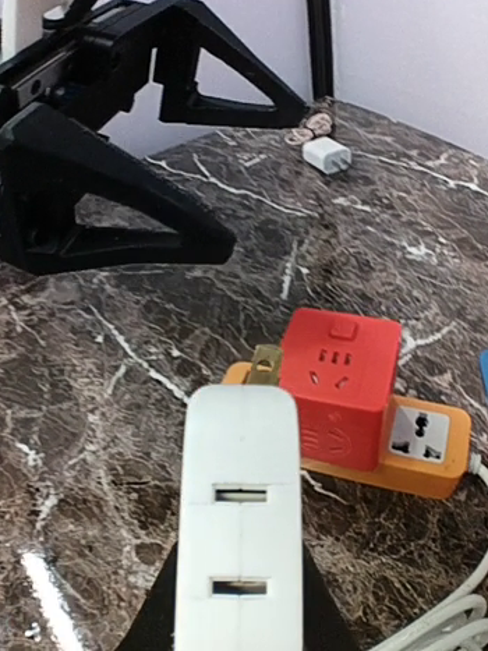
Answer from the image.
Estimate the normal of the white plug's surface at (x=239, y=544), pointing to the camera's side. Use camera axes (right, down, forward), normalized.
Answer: (0.00, -0.53, -0.85)
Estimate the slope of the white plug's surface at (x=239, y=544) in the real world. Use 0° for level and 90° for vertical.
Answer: 14 deg
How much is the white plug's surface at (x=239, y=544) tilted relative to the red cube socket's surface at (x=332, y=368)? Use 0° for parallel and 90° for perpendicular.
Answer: 14 deg
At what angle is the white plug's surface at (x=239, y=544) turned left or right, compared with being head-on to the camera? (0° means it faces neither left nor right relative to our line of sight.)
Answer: 0 deg
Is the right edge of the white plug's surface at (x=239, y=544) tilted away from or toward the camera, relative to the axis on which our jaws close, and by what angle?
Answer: 0 deg
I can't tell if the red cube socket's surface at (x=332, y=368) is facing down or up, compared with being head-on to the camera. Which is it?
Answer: up
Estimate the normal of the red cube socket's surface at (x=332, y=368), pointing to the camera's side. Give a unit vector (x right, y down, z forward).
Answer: (-0.13, -0.69, -0.72)
